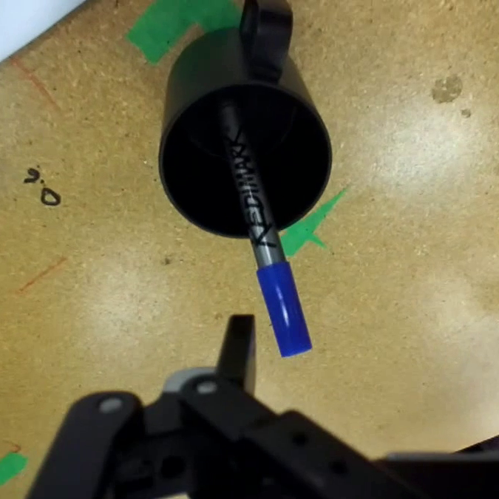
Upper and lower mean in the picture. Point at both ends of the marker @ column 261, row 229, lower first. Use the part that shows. column 297, row 354 and column 224, row 100
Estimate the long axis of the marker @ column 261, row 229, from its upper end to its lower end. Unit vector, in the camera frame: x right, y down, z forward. x=0.26, y=0.94, z=-0.21
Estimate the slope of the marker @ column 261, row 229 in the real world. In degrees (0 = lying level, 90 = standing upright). 48 degrees.
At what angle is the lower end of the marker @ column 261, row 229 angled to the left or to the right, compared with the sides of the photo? Right by 16 degrees.
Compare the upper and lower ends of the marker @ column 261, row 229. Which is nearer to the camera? Lower.
